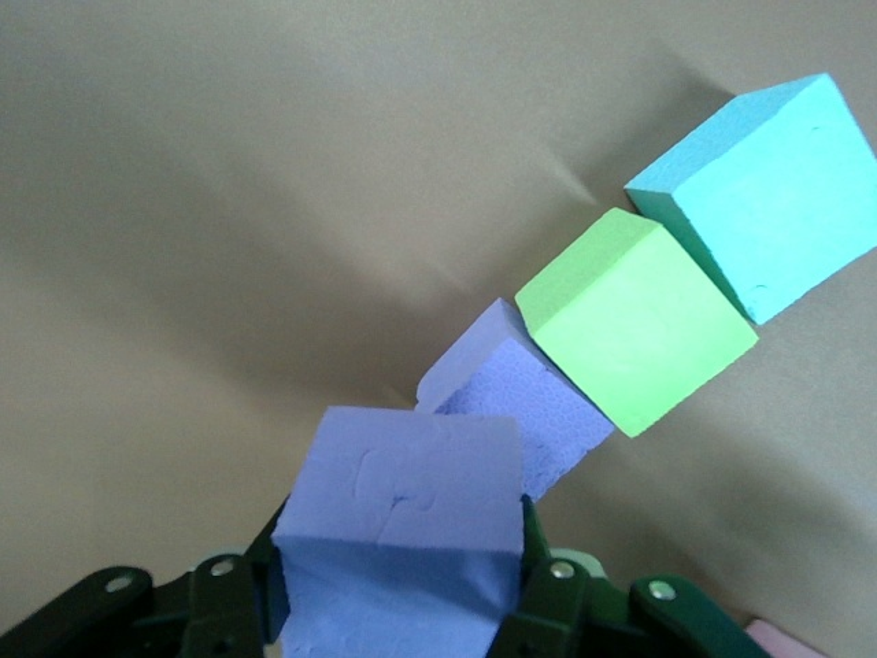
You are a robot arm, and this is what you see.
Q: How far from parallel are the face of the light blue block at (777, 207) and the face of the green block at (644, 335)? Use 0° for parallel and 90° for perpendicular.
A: 2°
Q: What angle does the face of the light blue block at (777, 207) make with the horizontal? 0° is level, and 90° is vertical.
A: 4°
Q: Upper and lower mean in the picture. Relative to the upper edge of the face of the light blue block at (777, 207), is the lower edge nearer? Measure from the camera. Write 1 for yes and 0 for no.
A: 0
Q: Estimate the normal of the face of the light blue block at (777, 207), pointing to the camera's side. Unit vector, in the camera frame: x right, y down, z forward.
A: x=-0.04, y=0.36, z=-0.93
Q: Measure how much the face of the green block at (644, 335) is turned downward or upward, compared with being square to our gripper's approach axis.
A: 14° down
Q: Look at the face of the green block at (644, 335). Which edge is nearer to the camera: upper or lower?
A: upper
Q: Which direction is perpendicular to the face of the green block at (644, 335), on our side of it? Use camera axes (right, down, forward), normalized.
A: x=-0.04, y=0.32, z=-0.95
